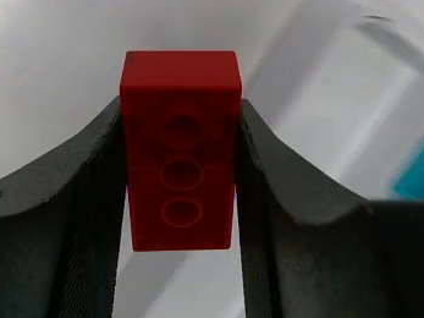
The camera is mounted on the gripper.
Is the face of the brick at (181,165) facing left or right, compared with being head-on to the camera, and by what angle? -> 4° right.
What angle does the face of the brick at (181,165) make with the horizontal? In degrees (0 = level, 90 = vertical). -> 12°.
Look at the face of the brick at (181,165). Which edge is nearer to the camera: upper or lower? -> Upper.
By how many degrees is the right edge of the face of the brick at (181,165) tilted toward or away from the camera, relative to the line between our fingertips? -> 6° away.
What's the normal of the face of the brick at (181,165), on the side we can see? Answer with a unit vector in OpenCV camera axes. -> (0.10, 0.62, -0.78)
